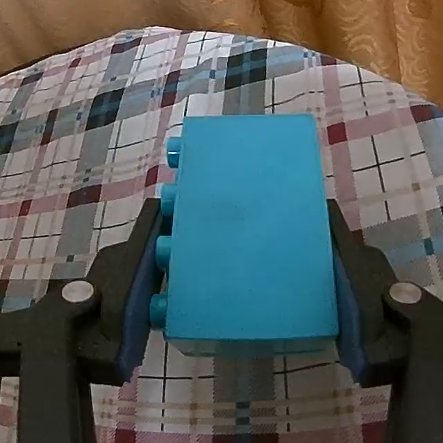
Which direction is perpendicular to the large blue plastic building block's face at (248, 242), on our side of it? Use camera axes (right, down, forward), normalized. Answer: [-0.08, -0.41, -0.91]
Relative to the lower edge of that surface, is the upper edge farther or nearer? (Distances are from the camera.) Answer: farther
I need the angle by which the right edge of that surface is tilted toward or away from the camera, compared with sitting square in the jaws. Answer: 3 degrees toward
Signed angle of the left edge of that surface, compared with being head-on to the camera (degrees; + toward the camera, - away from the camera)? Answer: -2
